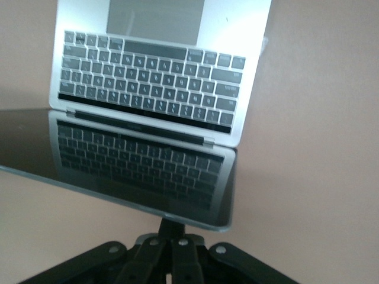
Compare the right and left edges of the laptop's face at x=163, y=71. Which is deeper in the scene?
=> left
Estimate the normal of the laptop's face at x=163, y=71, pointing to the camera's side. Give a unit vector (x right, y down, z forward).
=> x=-0.20, y=0.10, z=-0.97
